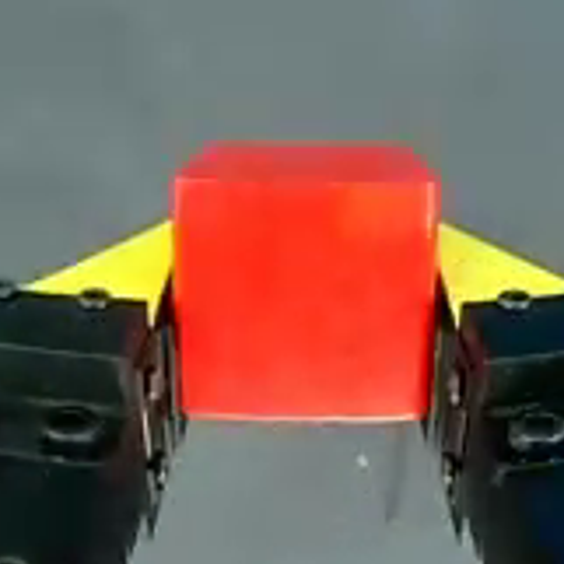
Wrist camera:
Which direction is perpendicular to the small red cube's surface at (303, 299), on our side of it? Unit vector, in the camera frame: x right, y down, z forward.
(-0.05, 0.31, -0.95)
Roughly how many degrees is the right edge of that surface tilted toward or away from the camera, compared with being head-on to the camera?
1° toward.
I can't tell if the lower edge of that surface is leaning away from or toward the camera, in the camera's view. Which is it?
Away.
